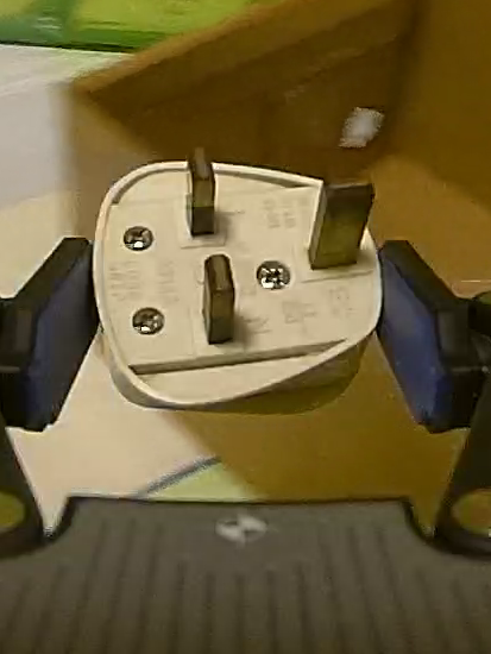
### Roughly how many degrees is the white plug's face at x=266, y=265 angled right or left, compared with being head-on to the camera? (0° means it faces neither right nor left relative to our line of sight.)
Left by 1°.

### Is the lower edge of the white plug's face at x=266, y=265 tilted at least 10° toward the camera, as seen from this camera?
Yes.

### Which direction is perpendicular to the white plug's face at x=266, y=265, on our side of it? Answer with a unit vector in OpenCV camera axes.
x=-0.03, y=-0.42, z=-0.90

